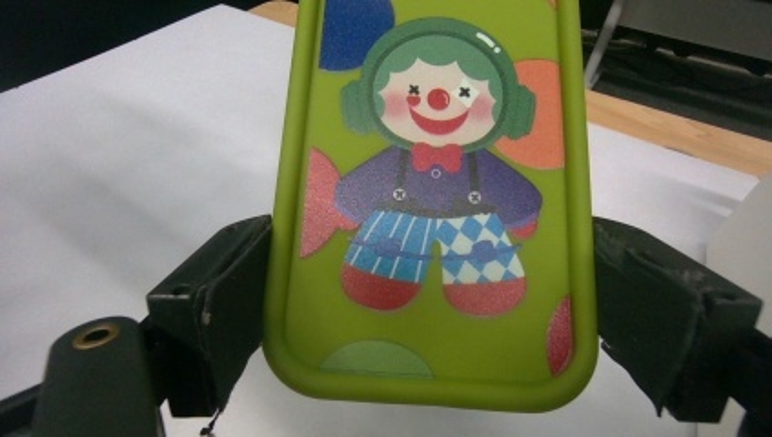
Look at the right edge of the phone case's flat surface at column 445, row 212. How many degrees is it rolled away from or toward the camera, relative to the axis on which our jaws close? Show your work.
Normal (right, down, forward): x=-0.04, y=-0.18, z=-0.98
Line between the fingertips: x=1.00, y=0.01, z=0.01
Result: 3 deg toward the camera
